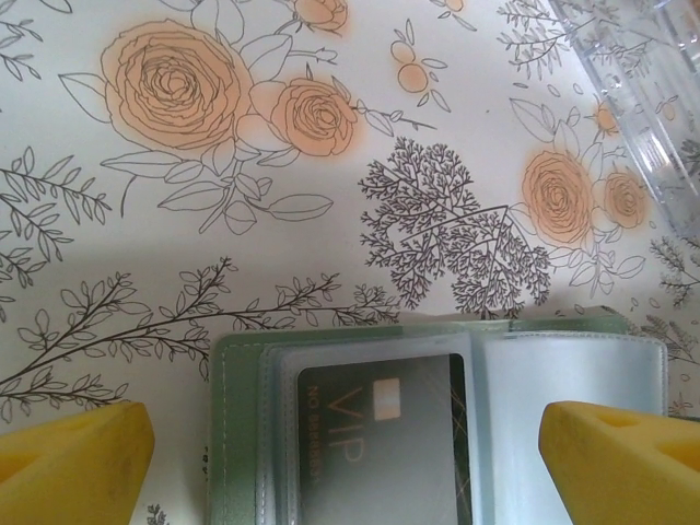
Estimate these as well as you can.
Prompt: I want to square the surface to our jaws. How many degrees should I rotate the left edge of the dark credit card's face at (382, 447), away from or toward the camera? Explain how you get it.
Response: Normal (right, down, forward): (0.39, -0.12, -0.91)
Line between the fingertips: (1.00, -0.02, -0.02)
Result: Turn it 24° away from the camera.

